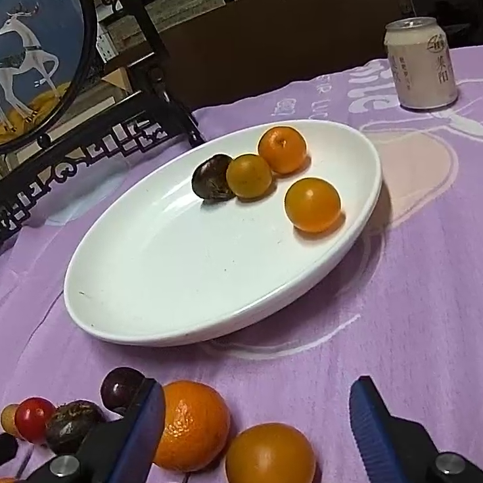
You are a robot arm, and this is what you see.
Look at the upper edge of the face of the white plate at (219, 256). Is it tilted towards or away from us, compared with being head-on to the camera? away
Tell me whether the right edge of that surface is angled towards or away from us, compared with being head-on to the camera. towards
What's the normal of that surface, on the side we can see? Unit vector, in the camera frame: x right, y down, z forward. (-0.38, -0.75, -0.54)
